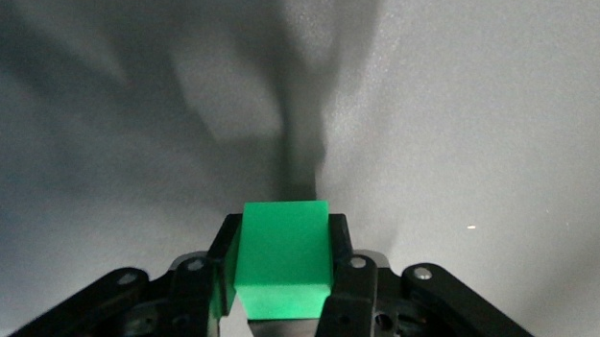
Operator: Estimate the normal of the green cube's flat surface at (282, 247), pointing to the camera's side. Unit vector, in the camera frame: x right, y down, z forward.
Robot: x=-0.09, y=-0.64, z=-0.76
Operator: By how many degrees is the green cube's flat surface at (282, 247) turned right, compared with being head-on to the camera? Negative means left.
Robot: -8
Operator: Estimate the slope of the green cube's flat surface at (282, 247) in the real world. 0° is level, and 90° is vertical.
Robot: 89 degrees
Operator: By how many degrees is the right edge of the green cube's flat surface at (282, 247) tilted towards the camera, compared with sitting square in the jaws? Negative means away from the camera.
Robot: 3
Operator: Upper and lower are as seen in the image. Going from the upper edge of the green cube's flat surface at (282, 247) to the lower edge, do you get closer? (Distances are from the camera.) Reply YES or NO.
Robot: YES
